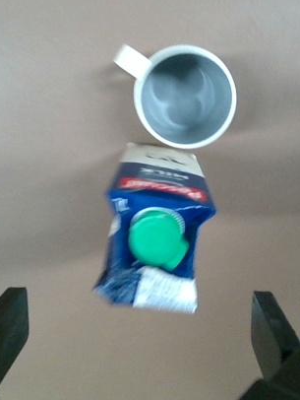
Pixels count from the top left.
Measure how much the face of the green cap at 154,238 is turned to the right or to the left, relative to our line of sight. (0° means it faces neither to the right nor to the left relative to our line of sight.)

right by 2°

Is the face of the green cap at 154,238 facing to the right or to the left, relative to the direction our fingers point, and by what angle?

right by 3°

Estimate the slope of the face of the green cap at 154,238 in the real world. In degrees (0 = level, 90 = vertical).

11°

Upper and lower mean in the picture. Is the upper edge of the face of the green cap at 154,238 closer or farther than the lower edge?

closer

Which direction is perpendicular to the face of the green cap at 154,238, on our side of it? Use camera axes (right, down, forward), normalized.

x=0.02, y=0.13, z=-0.99

